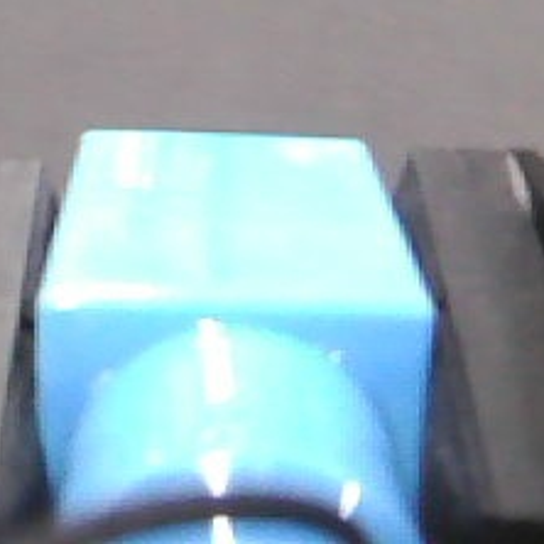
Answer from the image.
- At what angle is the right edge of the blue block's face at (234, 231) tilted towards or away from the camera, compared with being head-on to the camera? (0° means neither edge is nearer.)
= away from the camera by 3°
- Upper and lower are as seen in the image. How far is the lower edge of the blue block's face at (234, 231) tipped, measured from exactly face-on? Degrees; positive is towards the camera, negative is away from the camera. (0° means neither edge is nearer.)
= 57
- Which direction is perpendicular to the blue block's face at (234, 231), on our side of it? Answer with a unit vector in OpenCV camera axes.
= x=0.04, y=-0.82, z=-0.57
